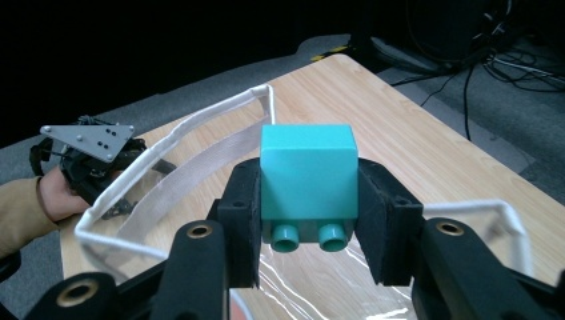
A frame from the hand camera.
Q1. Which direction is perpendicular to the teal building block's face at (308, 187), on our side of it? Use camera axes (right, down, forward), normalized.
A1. (0.01, 0.01, -1.00)

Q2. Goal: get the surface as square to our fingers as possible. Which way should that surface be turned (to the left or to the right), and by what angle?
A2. 0°.

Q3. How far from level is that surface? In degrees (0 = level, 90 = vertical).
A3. 40°.

